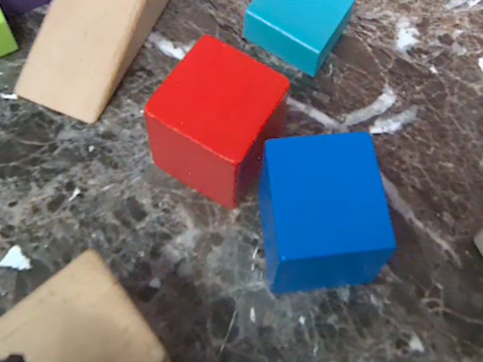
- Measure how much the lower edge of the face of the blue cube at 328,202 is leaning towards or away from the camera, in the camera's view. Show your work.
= Normal (right, down, forward): x=0.02, y=-0.39, z=-0.92
Result: towards the camera by 21°
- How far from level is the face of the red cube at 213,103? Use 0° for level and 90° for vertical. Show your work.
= Normal (right, down, forward): x=0.02, y=-0.40, z=-0.92
Up: x=0.03, y=-0.40, z=-0.91
Result: 1°
